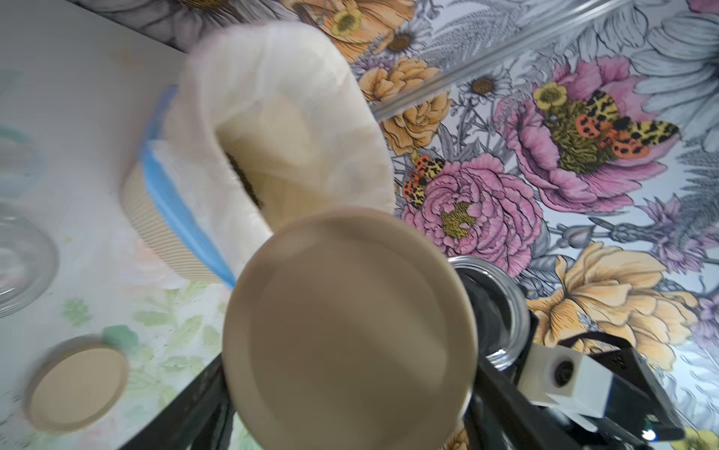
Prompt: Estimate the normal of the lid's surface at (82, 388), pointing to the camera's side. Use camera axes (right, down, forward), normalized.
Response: x=0.82, y=-0.17, z=-0.55

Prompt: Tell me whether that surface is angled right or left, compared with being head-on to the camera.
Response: right

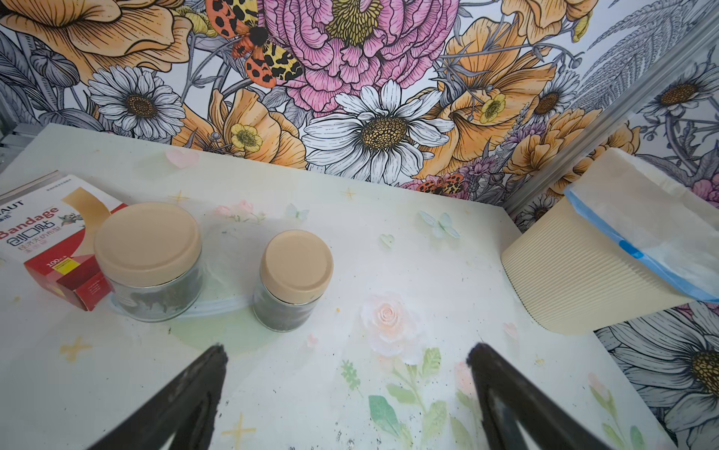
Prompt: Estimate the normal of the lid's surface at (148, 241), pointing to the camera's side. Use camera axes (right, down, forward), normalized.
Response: x=0.44, y=-0.59, z=-0.68

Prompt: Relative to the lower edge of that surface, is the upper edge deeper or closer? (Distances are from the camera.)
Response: deeper

